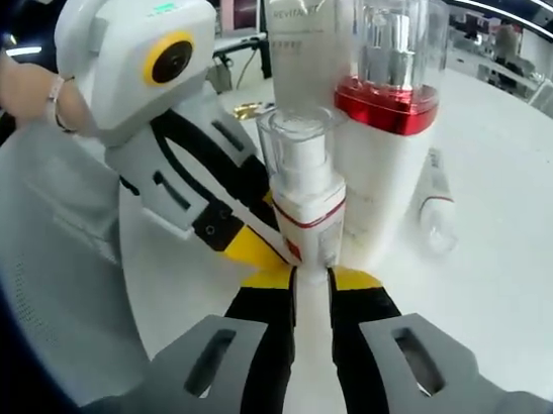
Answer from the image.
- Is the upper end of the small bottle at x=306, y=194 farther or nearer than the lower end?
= Nearer.
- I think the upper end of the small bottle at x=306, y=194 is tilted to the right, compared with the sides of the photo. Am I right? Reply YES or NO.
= NO
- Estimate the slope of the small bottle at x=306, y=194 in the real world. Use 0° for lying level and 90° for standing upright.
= 82°.
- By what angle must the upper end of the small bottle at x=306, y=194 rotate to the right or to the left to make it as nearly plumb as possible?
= Turn it 3° to the right.
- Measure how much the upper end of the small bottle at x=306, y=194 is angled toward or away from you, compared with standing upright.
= 8° away from me.
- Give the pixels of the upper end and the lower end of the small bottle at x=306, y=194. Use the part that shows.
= x=293, y=106 and x=321, y=281
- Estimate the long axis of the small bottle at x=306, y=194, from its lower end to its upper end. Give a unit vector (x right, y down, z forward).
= (-0.21, -0.74, -0.64)
